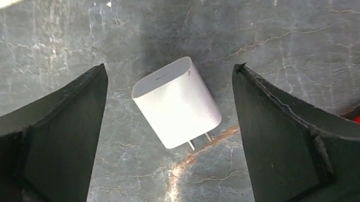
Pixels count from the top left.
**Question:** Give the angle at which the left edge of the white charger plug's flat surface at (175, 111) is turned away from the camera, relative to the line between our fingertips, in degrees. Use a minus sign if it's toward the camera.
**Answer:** -1

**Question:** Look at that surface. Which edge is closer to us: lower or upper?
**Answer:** Upper

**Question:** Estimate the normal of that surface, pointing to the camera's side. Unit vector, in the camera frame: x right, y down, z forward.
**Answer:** x=0.04, y=0.49, z=-0.87

